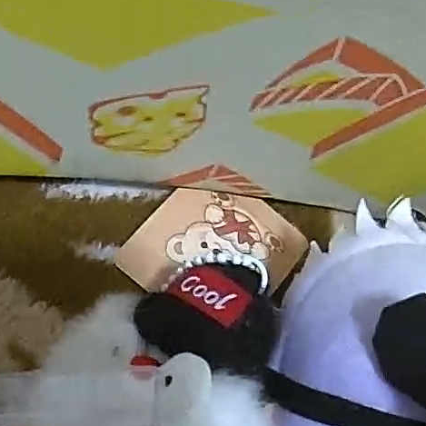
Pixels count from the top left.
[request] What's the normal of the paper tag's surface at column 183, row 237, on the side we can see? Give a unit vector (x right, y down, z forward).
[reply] [0.26, -0.43, -0.86]
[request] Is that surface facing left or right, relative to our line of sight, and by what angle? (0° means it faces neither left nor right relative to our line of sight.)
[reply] 13° right
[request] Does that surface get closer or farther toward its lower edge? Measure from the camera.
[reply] closer
